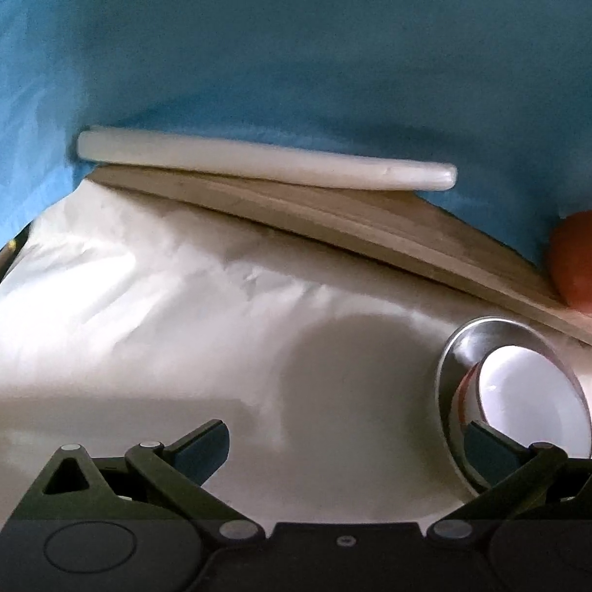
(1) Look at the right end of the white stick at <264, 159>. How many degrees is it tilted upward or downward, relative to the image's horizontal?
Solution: 6° downward
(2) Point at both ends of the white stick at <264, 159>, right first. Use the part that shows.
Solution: <452, 195> and <75, 154>
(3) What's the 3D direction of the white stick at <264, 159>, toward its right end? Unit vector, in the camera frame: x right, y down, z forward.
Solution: x=0.99, y=0.09, z=0.13
